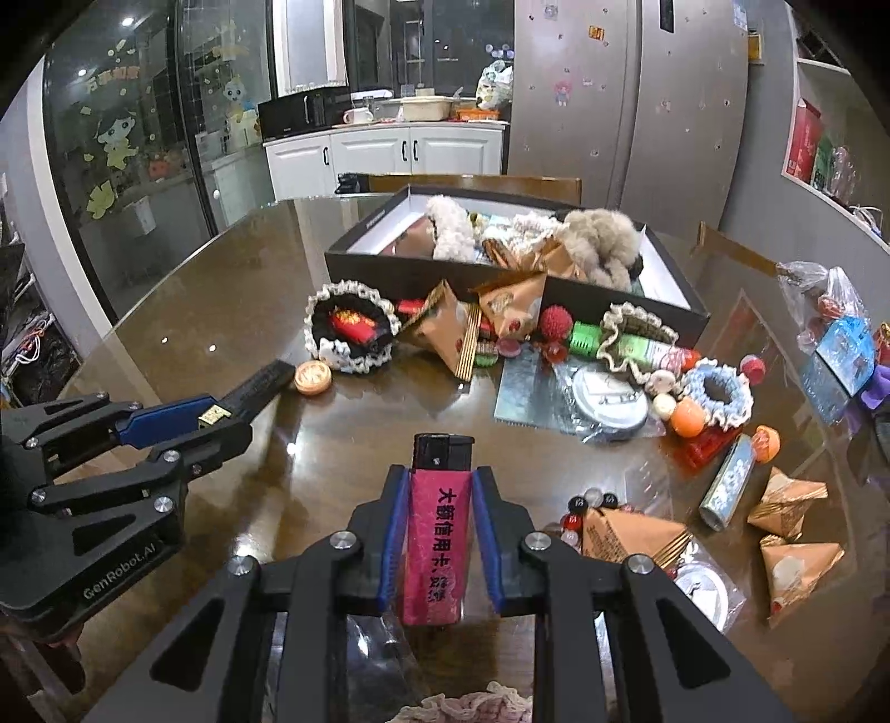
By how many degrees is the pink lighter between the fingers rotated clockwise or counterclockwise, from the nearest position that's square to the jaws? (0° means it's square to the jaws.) 4 deg clockwise.
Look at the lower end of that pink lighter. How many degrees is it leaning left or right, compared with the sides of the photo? 5 deg left.
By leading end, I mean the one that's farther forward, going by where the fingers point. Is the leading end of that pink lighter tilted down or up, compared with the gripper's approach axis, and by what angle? 71 deg up.
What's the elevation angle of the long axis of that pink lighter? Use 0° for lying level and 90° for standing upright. 38 deg.
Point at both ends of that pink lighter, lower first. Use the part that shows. x=431, y=626 and x=446, y=434
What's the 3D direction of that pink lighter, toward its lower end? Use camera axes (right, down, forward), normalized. x=-0.07, y=0.99, z=-0.14
